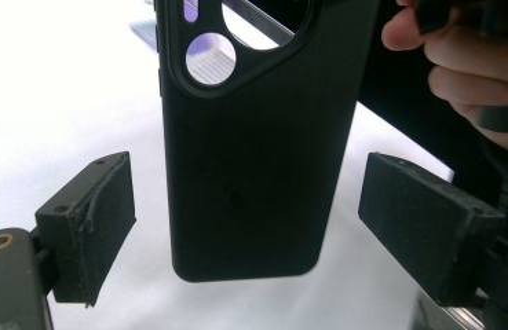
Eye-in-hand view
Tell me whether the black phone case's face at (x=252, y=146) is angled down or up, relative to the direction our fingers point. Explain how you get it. Normal (right, down, forward): (0.20, 0.43, -0.88)
Fingers: (-0.12, -0.30, 0.95)
Result: down
